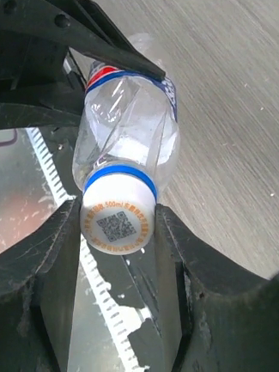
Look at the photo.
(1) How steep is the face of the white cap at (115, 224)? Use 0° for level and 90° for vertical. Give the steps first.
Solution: Normal (right, down, forward): [-0.04, 0.52, -0.85]
Up: [-0.53, -0.10, -0.84]
Result: 47°
